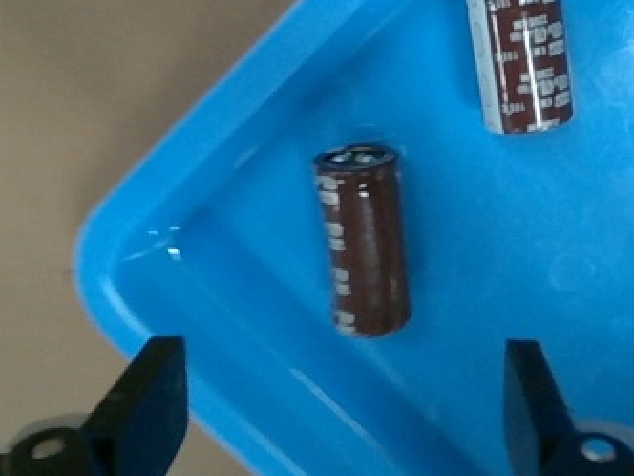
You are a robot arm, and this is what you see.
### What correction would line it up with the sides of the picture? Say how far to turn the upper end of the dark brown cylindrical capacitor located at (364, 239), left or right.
Turn it right by 7°

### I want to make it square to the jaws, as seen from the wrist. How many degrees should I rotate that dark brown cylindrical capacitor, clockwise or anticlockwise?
Turn it clockwise by 5°

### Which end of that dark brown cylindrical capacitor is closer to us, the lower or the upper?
Upper

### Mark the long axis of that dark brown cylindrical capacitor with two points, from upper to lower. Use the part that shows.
(353, 145) and (376, 335)

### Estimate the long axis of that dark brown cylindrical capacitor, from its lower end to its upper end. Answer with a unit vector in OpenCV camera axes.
(-0.13, -0.92, -0.37)

